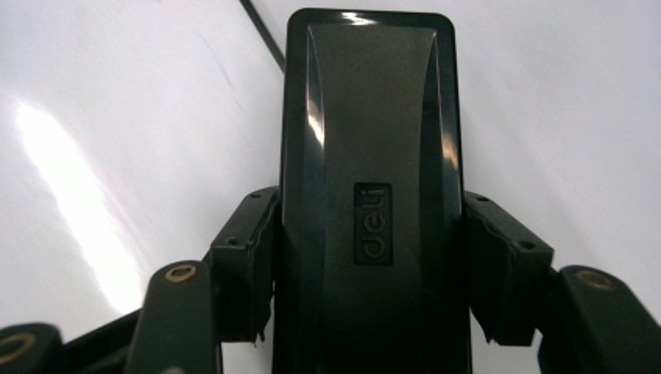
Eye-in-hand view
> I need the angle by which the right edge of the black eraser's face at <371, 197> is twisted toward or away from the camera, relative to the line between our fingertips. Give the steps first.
Normal (right, down, forward): [0.01, -0.19, -0.98]
Line between the fingertips: [1.00, 0.01, 0.01]
Result: 0°
